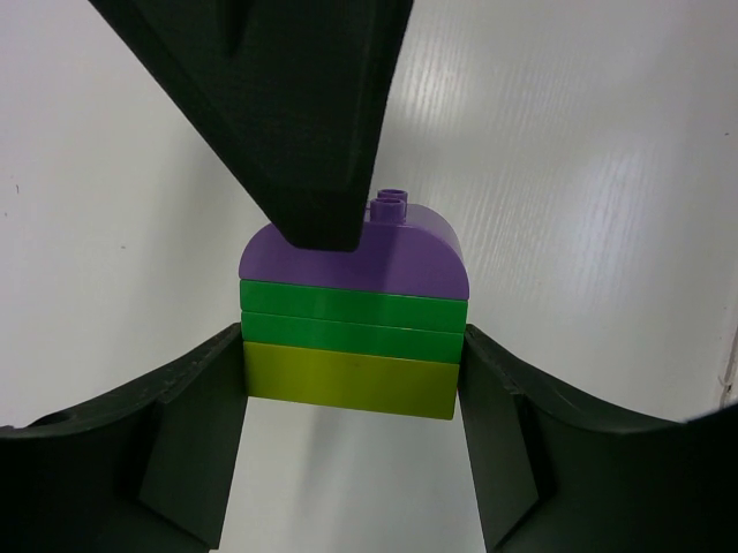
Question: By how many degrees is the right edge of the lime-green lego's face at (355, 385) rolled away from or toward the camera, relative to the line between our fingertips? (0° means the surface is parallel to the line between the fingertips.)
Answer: 6 deg toward

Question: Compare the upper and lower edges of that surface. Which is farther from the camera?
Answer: lower

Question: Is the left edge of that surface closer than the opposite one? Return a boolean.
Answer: false

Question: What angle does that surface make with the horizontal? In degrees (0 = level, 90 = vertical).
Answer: 23 deg

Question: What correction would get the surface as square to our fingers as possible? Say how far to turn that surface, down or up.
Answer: turn it 28 deg down

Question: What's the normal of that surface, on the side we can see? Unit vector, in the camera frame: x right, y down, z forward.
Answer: x=-0.12, y=0.36, z=-0.92

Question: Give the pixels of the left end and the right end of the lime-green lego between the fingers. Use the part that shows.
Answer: (240, 366) and (456, 396)

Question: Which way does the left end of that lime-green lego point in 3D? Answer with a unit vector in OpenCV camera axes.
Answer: x=-0.99, y=-0.12, z=0.08

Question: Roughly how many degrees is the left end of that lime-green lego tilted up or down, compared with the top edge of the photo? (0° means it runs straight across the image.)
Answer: 8 deg up

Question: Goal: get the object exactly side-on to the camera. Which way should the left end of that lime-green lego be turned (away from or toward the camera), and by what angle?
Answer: turn it 6 deg toward the camera

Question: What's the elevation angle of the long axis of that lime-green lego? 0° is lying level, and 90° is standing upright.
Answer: 1 deg

